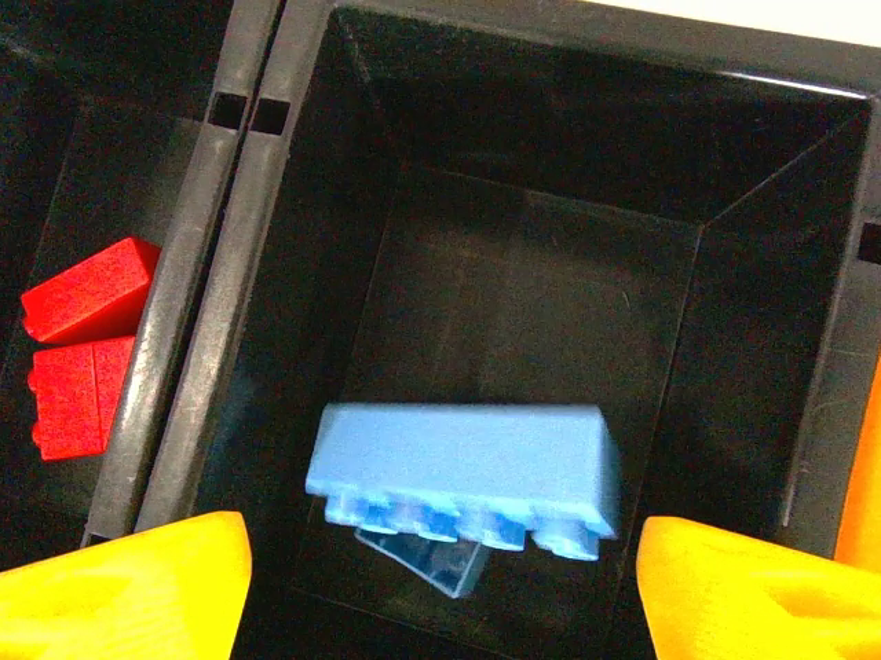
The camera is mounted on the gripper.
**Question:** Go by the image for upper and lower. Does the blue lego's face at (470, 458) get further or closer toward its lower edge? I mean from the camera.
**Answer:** closer

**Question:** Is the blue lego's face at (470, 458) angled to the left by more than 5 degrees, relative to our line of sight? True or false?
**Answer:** true

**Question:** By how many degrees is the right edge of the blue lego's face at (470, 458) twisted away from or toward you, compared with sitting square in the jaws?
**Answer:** toward by 19 degrees

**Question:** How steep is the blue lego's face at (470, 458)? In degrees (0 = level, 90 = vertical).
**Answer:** 28 degrees

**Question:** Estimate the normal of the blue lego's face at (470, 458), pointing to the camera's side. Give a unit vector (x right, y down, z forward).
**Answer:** [-0.33, -0.48, -0.81]

